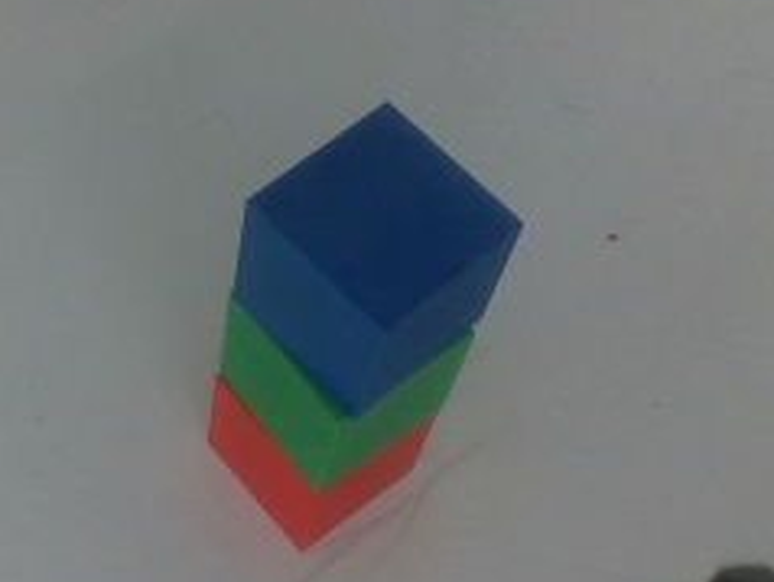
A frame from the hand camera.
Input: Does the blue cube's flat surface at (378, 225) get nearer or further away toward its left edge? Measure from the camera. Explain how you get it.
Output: Normal (right, down, forward): (0.13, -0.48, -0.87)
Result: Nearer
